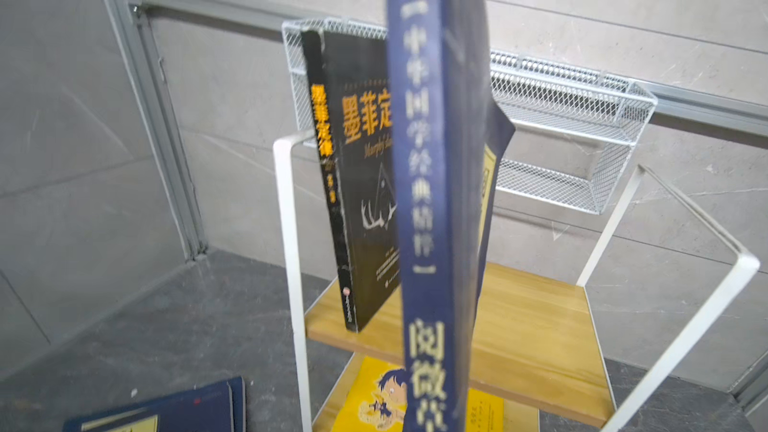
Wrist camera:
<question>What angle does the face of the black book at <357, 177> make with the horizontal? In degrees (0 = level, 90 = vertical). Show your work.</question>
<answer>Normal (right, down, forward): x=0.90, y=0.12, z=-0.42
Up: x=0.08, y=-0.90, z=-0.42
Result: 82°</answer>
